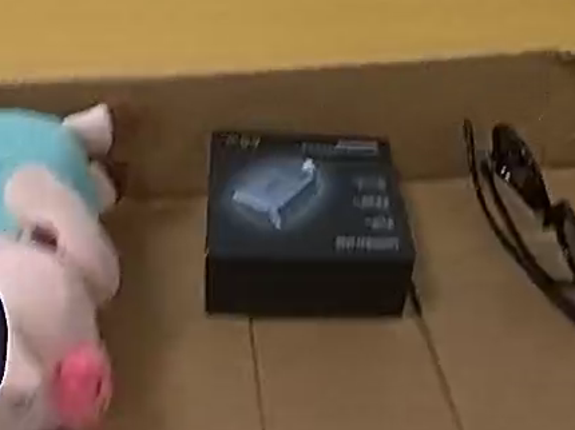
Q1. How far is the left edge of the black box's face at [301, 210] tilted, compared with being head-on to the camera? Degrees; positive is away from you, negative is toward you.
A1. -8

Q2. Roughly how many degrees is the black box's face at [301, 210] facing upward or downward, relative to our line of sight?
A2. 49° up

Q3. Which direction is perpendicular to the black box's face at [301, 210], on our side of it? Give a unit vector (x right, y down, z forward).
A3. [0.08, -0.74, -0.66]

